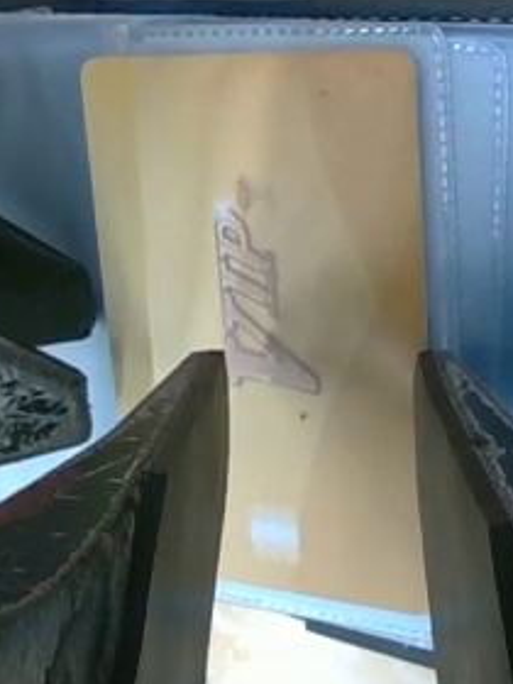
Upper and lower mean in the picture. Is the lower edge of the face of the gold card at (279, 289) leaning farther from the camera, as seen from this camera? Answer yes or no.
Yes

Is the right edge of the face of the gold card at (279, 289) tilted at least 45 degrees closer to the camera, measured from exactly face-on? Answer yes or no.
No

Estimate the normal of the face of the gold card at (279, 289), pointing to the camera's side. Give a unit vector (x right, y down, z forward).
[-0.47, 0.31, -0.82]

